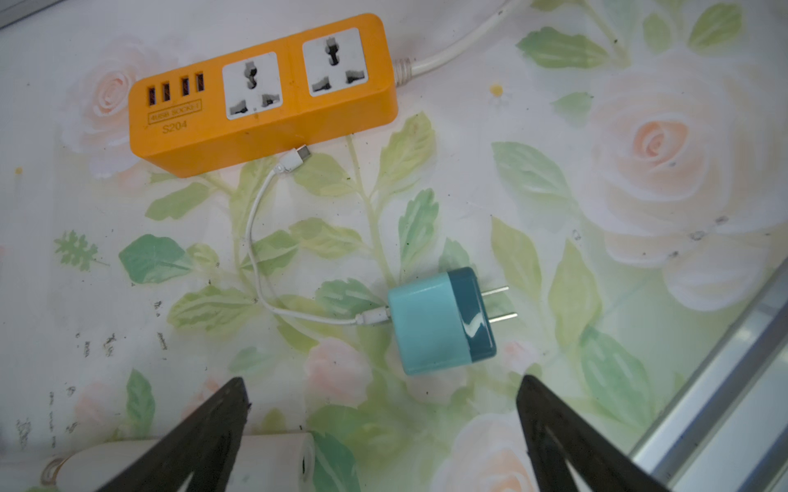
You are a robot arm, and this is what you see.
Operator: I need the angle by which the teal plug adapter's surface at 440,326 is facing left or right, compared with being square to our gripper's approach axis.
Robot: 7° left
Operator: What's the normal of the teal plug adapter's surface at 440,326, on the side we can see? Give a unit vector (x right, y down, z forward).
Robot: (-0.08, -0.09, -0.99)
